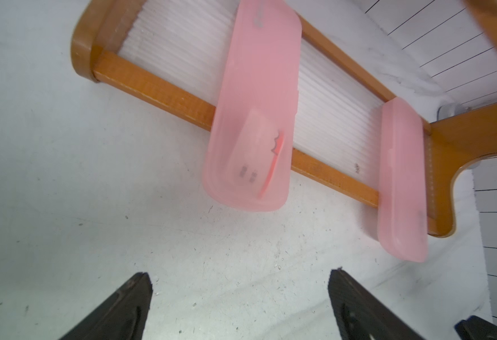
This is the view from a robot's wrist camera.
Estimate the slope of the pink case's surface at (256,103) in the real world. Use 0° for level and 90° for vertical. 2 degrees
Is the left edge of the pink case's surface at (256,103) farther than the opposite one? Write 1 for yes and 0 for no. 0
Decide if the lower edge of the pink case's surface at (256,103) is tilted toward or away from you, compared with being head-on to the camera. Toward
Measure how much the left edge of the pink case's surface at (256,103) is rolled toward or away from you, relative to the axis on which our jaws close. 27 degrees toward
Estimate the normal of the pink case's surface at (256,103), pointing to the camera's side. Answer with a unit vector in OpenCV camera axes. x=0.52, y=-0.19, z=-0.83
